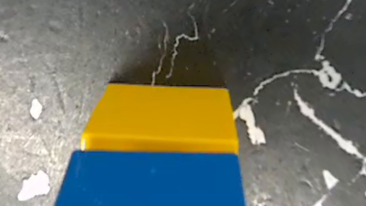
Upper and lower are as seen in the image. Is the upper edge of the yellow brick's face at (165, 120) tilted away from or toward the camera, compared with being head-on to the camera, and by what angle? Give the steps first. Normal (right, down, forward): (0.02, -0.94, -0.35)
Result: 68° away from the camera
